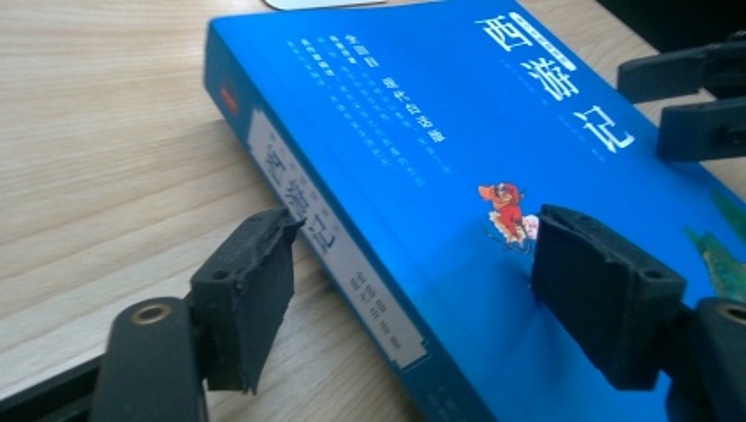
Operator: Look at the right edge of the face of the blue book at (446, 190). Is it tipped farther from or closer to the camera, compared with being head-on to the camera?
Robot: farther from the camera
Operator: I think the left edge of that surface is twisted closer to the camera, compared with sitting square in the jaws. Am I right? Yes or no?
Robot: yes
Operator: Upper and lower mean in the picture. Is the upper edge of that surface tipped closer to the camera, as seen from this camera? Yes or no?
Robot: no
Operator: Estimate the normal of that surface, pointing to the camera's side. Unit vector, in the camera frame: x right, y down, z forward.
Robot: x=0.31, y=-0.52, z=-0.79
